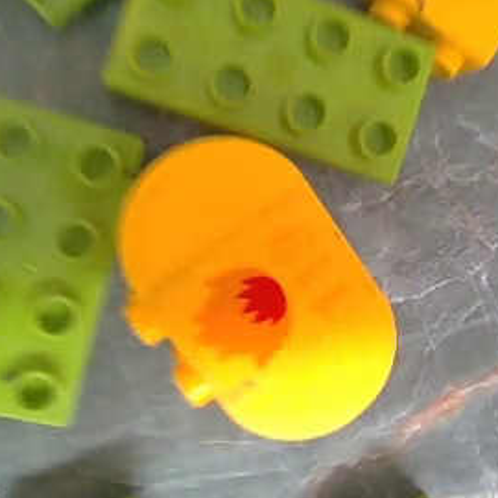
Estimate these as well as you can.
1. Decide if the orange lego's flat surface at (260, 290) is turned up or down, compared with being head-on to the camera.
Down.
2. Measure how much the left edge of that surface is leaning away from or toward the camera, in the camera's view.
7 degrees toward the camera.
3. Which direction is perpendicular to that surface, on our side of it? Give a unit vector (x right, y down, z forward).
x=0.10, y=0.12, z=-0.99
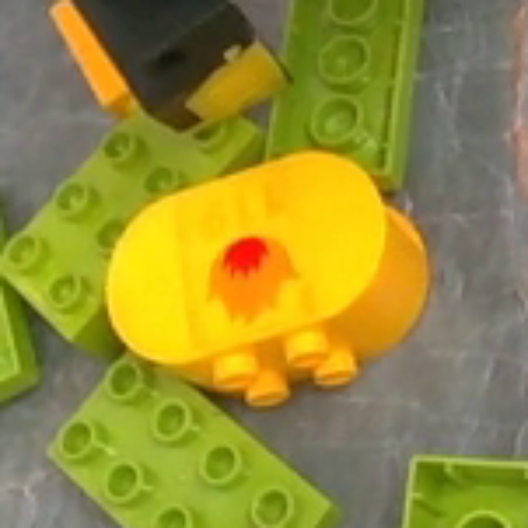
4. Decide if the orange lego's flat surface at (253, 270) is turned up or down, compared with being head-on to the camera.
Up.
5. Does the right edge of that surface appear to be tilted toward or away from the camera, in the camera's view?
Toward the camera.
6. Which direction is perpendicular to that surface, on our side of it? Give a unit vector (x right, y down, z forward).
x=-0.38, y=-0.29, z=-0.88
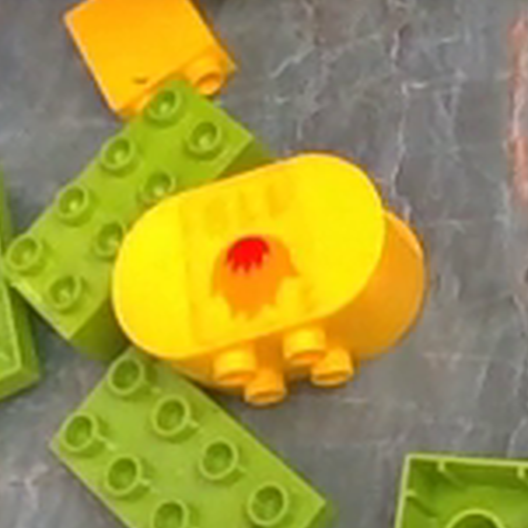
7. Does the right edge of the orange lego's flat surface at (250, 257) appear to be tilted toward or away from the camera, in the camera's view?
Toward the camera.
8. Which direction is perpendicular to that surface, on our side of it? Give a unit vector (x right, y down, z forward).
x=-0.38, y=-0.33, z=-0.86
